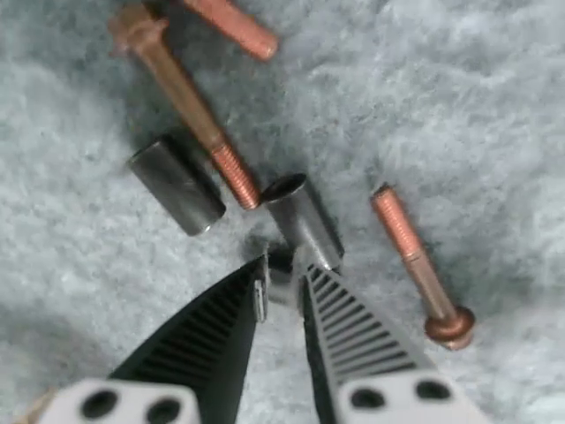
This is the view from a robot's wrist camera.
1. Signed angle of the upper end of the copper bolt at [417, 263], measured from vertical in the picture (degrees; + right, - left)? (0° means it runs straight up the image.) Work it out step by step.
Ends: upper [378, 187]; lower [461, 348]
Result: -27
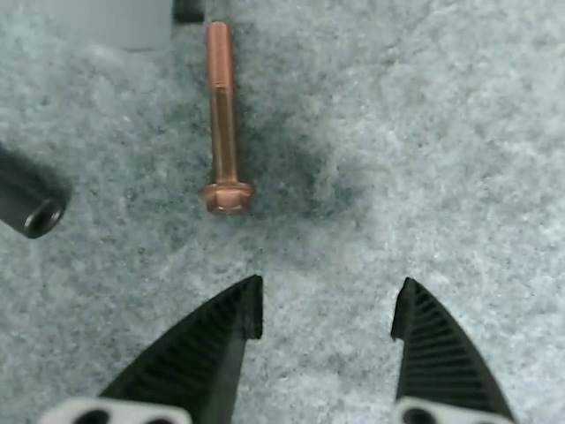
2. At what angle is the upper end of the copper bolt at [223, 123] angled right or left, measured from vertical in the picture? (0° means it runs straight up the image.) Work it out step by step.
Ends: upper [218, 21]; lower [228, 213]
Result: 3 deg left
